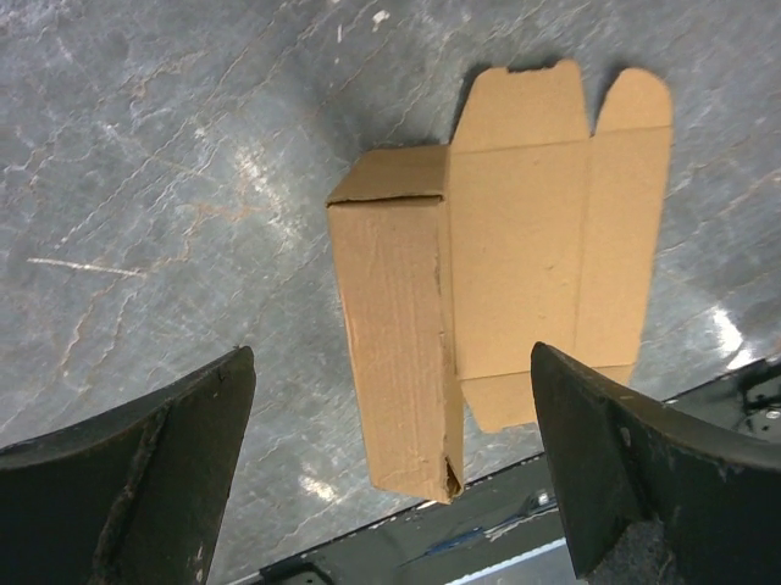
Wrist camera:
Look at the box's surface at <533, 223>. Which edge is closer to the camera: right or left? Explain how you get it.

Normal (right, down, forward): [0.07, 0.45, -0.89]
Result: left

